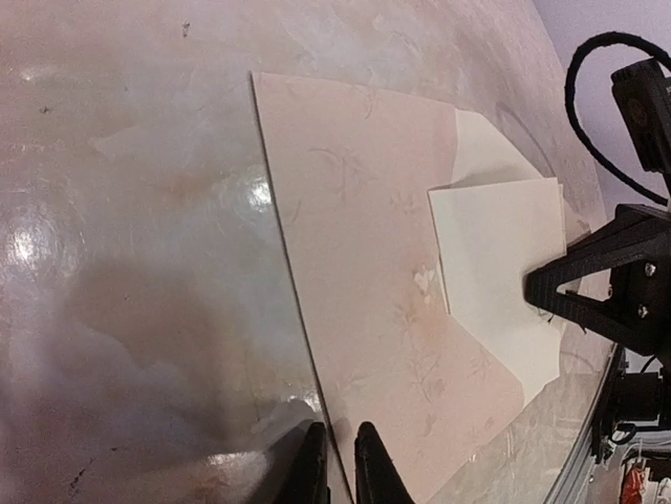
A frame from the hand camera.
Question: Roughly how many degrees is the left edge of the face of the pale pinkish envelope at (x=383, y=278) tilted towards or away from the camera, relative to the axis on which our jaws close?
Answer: 39° towards the camera

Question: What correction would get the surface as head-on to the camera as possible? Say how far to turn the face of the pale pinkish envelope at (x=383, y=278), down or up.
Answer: turn it 7° down

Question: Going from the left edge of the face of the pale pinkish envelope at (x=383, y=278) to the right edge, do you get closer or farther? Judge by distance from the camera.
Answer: farther

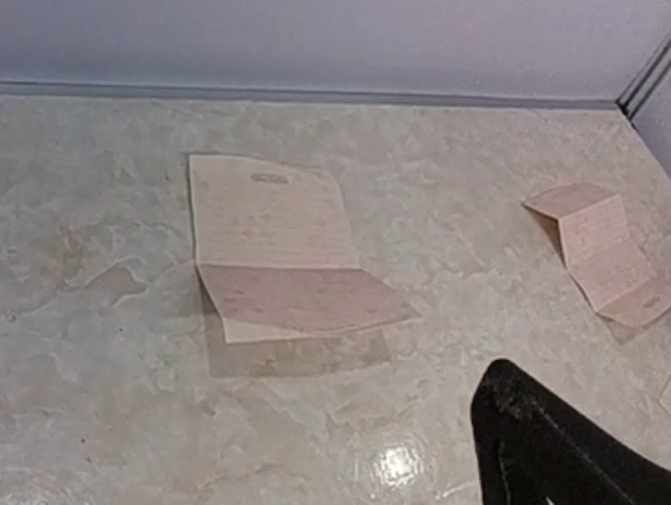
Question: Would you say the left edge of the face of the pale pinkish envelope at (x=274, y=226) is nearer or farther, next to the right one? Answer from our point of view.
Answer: nearer

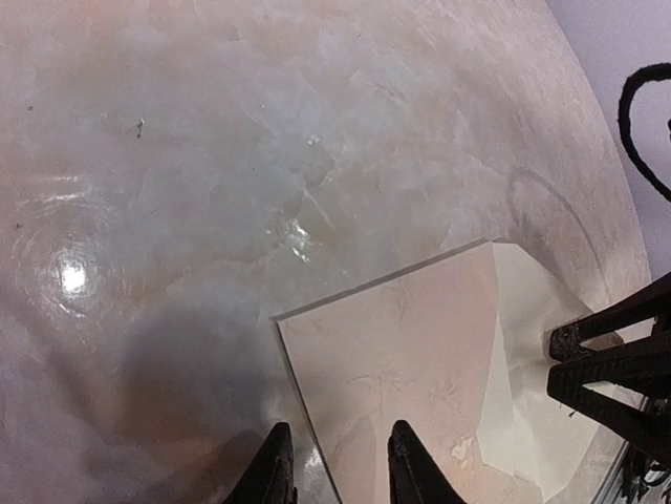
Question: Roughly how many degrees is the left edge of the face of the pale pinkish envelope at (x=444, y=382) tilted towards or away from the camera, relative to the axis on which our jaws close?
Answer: 31° towards the camera

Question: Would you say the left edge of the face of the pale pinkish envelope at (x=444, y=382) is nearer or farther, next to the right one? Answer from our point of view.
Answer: nearer

